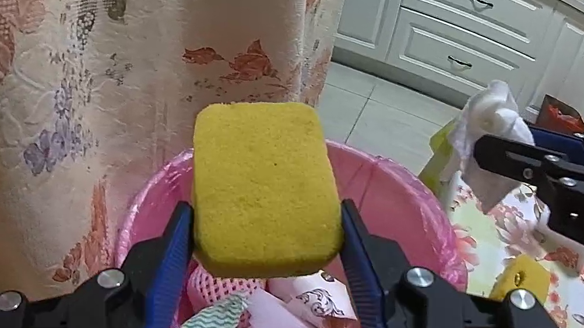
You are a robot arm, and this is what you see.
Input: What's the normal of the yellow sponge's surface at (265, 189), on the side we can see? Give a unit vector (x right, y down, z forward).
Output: [0.13, -0.51, -0.85]
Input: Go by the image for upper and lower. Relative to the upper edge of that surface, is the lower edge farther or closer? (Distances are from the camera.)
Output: closer
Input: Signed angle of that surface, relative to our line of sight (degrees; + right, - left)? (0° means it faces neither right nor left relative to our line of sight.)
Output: 4
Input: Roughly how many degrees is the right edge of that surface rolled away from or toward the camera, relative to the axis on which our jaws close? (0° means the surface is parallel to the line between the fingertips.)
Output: 3 degrees away
